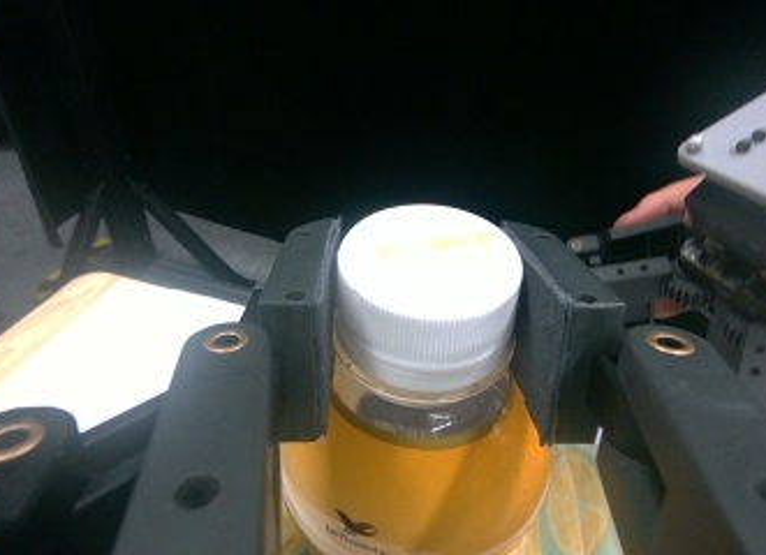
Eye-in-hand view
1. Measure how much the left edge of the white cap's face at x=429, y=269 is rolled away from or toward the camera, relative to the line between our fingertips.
1° toward
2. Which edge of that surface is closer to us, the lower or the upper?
Lower
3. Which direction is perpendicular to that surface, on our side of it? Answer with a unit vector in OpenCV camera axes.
(0.01, -0.78, -0.63)
